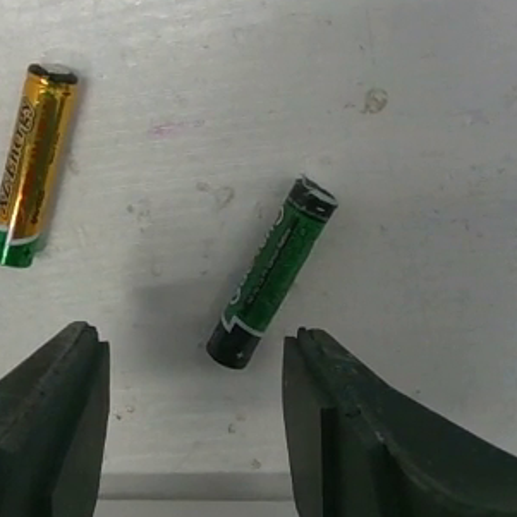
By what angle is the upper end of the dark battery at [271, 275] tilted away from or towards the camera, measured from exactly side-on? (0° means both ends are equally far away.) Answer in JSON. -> {"direction": "towards", "degrees": 18}
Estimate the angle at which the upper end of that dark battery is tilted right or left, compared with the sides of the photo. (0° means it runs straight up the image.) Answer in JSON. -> {"direction": "right", "degrees": 29}
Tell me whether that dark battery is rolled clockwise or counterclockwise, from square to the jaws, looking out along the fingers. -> Clockwise
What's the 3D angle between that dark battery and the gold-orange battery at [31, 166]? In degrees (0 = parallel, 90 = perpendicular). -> 11°
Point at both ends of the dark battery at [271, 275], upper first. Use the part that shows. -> [321, 185] and [221, 364]
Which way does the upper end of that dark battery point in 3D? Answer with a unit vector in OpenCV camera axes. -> (0.46, -0.84, -0.30)
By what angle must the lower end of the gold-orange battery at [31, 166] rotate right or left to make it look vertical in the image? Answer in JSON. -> {"turn": "right", "degrees": 12}
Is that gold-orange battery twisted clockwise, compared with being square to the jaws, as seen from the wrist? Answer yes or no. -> Yes
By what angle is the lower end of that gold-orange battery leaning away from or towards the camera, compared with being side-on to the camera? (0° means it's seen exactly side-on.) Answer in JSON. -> {"direction": "away", "degrees": 16}
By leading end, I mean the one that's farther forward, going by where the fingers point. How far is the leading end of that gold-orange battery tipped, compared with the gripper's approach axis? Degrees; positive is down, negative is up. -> -59
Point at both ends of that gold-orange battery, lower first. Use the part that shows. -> [11, 267] and [52, 63]
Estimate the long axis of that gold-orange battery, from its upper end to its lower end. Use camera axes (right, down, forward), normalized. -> (-0.29, 0.91, 0.31)
